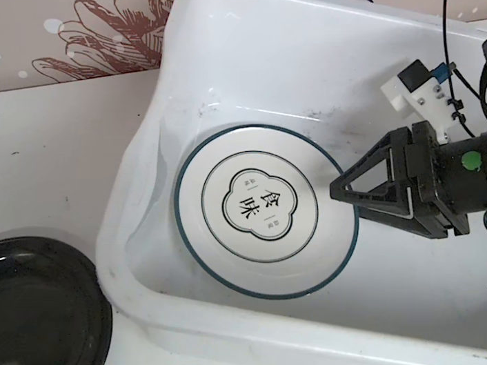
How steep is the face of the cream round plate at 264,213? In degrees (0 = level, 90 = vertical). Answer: 1 degree
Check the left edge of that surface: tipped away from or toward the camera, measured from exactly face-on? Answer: toward
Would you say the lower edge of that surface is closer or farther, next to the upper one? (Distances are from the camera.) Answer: closer
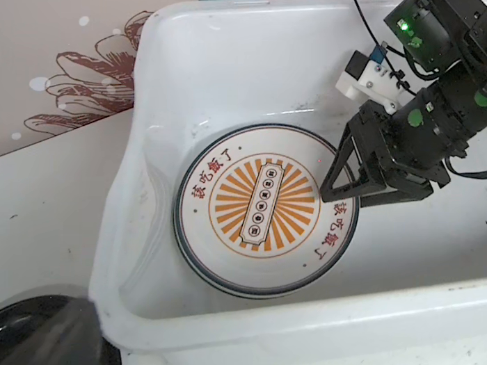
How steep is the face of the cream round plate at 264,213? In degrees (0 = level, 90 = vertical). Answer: 1 degree
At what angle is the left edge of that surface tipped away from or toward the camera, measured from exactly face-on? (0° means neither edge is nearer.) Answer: away by 1 degree
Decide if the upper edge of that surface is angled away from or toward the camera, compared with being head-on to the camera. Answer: away
